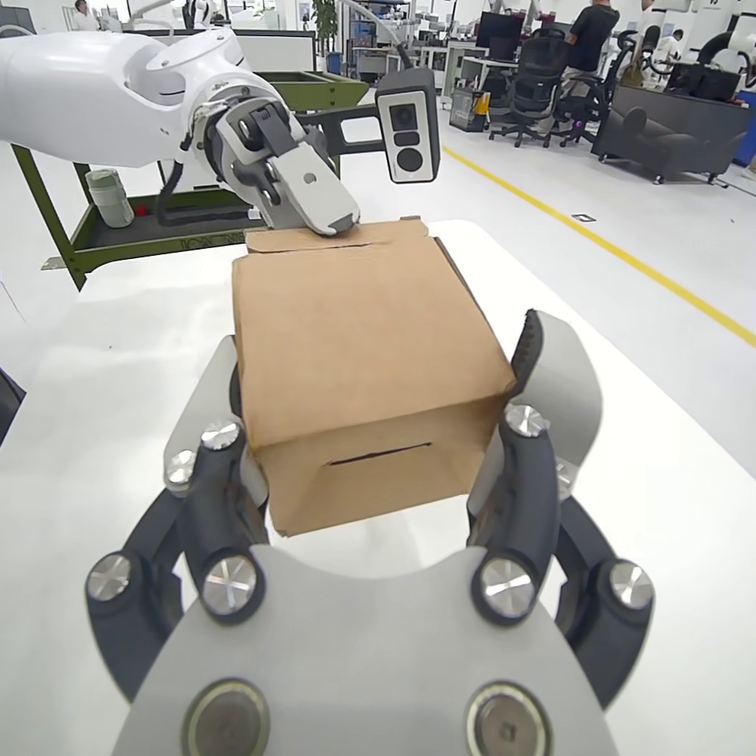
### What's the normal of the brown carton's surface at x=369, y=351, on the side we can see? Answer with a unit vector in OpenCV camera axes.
[0.04, -0.48, -0.88]

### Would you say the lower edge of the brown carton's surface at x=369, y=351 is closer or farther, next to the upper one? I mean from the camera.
Closer.

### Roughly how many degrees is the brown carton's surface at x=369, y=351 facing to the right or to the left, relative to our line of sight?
1° right.

